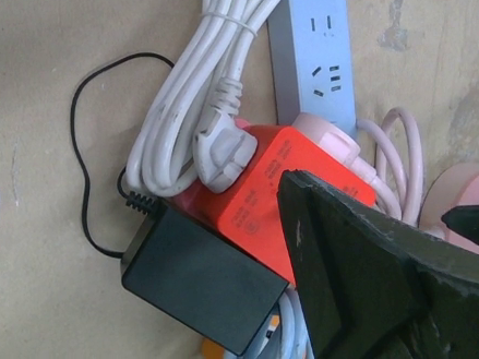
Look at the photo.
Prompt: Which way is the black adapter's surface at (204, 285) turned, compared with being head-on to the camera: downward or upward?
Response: downward

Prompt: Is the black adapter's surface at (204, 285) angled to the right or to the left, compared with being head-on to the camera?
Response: to the right

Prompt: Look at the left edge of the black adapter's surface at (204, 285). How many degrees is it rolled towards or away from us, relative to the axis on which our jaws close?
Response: 4° towards us

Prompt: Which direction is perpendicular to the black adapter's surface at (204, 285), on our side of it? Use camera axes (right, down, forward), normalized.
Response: (0.23, 0.16, -0.96)

